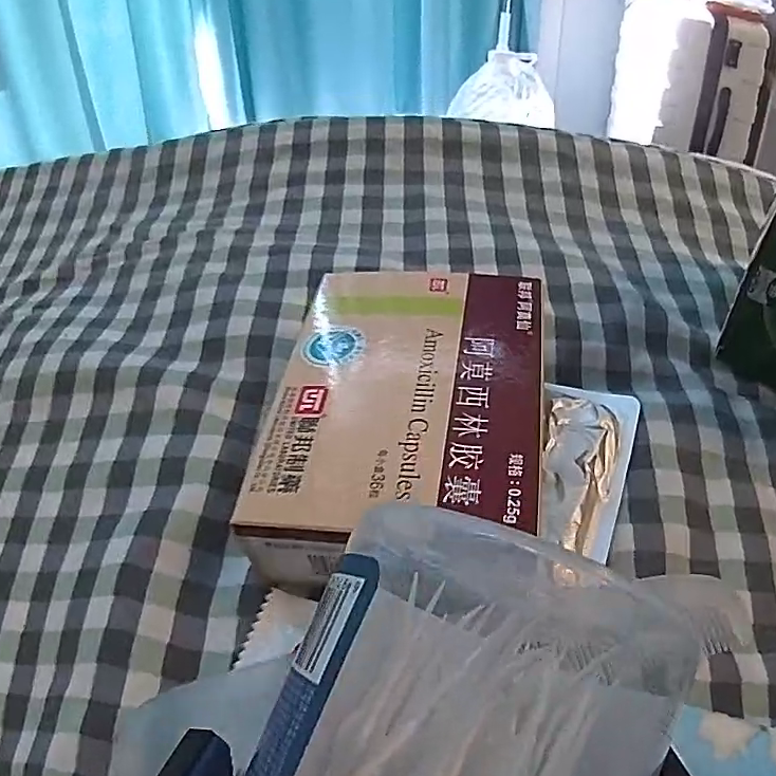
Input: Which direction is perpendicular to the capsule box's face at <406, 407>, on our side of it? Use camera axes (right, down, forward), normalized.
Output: (-0.10, -0.71, -0.69)
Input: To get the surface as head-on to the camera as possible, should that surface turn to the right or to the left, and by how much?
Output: turn it 7 degrees right
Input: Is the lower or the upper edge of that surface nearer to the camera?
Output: lower
